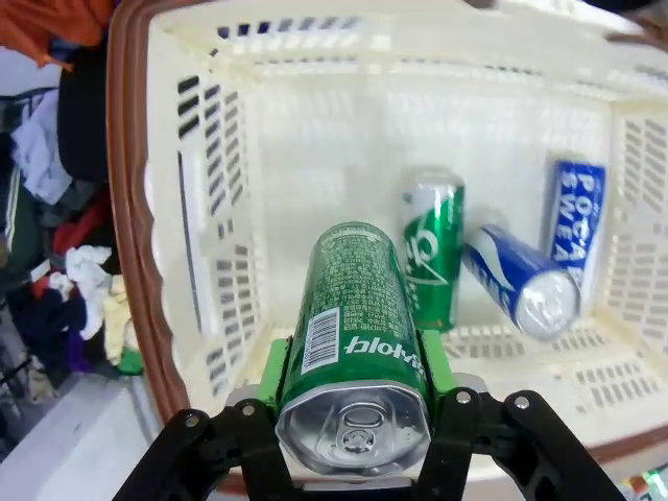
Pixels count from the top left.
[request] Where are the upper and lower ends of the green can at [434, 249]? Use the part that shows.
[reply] [434, 168] and [431, 331]
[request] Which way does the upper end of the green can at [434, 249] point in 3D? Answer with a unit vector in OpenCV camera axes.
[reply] (-0.05, -0.96, -0.26)
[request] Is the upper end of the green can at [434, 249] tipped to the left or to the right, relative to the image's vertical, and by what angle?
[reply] to the right by 1°
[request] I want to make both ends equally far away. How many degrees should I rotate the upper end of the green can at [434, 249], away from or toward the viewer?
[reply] turn it away from the viewer by 16°
